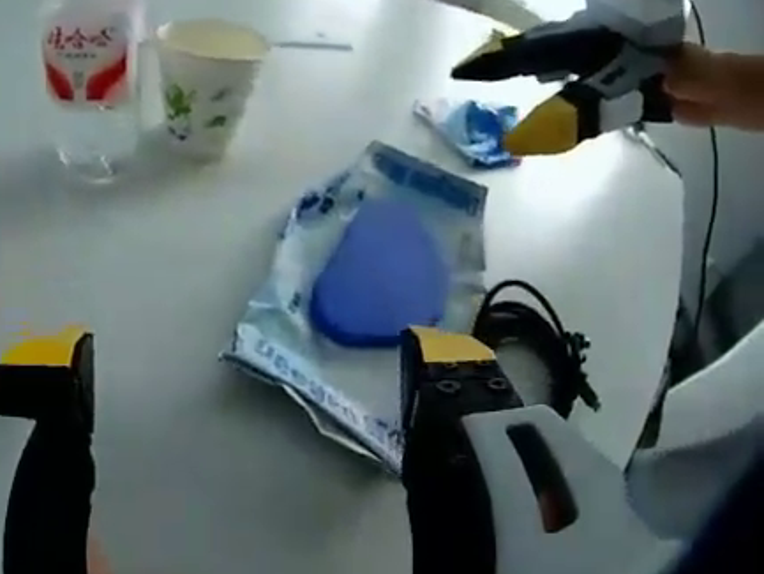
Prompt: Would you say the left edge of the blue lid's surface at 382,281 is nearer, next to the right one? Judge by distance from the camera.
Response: yes

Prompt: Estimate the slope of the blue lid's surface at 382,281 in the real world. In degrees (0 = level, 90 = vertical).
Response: 1 degree

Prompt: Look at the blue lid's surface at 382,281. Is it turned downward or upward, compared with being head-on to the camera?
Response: upward

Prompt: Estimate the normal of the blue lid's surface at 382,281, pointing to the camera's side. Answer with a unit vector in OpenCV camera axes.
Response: [0.41, -0.54, -0.73]

